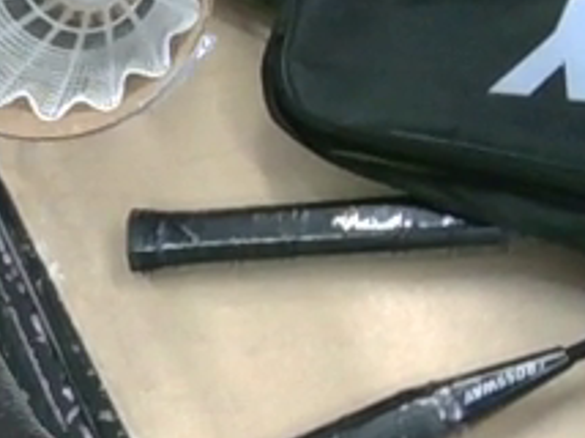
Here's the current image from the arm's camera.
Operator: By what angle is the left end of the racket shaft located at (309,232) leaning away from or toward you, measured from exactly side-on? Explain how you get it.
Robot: Ends: left (126,240); right (509,223)
Axis, right to left (right, down, forward): x=-0.99, y=0.05, z=0.13
Result: away by 7 degrees
